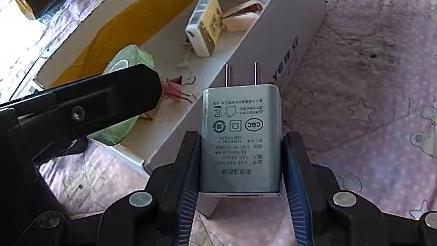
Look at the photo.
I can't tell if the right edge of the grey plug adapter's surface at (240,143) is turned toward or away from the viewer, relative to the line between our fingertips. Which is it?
toward

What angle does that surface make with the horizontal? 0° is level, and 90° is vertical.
16 degrees

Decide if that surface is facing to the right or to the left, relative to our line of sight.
left

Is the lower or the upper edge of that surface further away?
upper

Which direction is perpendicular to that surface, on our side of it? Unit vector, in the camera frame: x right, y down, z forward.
x=-0.29, y=-0.26, z=-0.92

